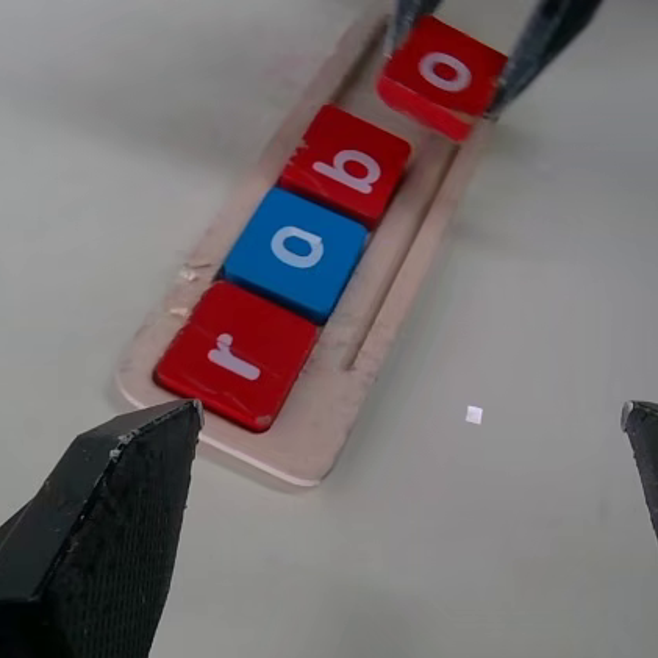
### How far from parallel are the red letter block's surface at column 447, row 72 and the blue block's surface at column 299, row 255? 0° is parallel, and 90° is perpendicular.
5 degrees

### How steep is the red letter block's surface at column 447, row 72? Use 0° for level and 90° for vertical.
5 degrees

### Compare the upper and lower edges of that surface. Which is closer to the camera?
lower

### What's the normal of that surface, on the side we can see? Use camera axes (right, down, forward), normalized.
(0.12, -0.35, -0.93)

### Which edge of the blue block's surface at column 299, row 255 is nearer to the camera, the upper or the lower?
lower

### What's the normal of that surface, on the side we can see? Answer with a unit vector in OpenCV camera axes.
(0.13, -0.43, -0.90)

